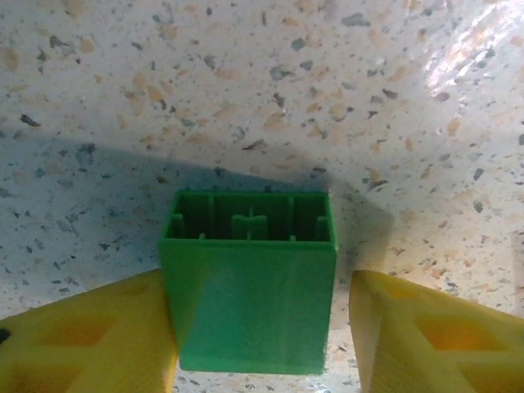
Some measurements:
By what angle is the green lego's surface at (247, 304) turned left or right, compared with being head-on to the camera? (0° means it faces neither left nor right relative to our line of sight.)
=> left by 6°
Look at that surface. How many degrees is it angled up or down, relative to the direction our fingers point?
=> 0°
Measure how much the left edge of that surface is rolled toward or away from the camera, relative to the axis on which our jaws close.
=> away by 1°
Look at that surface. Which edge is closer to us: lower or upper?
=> upper
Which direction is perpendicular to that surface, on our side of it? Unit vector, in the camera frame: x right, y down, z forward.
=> [-0.04, 0.56, -0.83]
